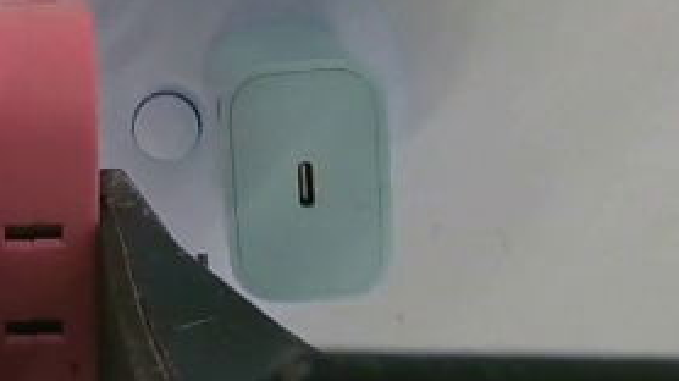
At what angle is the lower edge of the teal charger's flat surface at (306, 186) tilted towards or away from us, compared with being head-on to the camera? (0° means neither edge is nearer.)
18° away from us
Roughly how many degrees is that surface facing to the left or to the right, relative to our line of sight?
9° to the right
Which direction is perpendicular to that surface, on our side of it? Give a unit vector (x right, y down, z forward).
[0.18, 0.31, -0.93]
